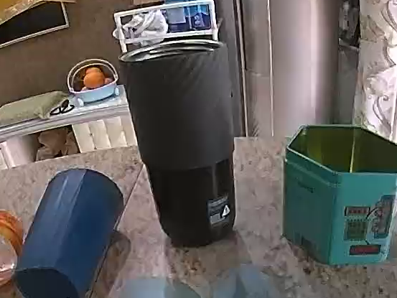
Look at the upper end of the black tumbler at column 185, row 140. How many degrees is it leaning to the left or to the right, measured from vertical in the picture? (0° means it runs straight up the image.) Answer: to the left by 10 degrees
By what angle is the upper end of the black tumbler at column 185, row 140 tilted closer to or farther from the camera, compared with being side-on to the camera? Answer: closer to the camera by 27 degrees
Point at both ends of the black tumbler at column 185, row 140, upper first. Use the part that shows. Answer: column 166, row 37 and column 202, row 246
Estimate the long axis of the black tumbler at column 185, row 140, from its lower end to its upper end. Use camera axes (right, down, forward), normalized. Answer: x=-0.12, y=-0.88, z=-0.45
